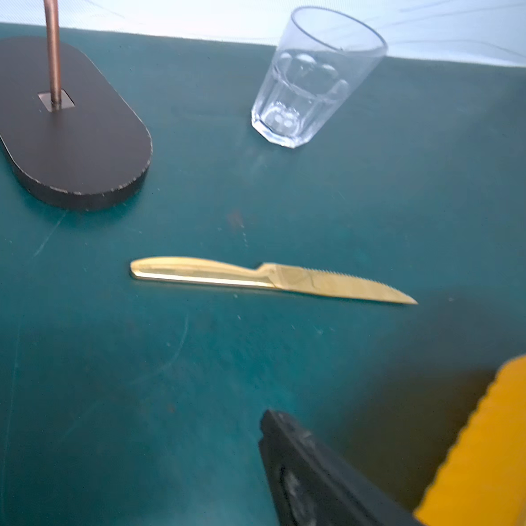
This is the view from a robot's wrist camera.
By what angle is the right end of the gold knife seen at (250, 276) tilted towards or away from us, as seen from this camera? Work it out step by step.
Ends: right (417, 294); left (130, 263)
Axis, left to right (right, down, forward): [0.85, 0.10, 0.52]
Result: Away from us by 34°
